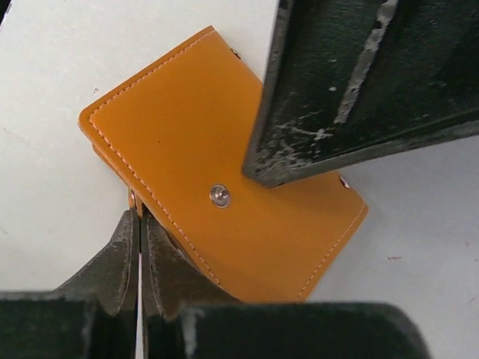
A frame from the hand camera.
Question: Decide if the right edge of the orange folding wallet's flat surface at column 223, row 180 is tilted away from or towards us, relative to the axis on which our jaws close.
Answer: away from us

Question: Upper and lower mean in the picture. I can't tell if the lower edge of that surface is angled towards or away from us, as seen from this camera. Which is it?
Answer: towards us

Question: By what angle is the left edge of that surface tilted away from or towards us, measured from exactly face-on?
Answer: 33 degrees towards us

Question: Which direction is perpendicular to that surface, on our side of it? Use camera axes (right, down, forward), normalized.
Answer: (0.56, -0.24, -0.79)

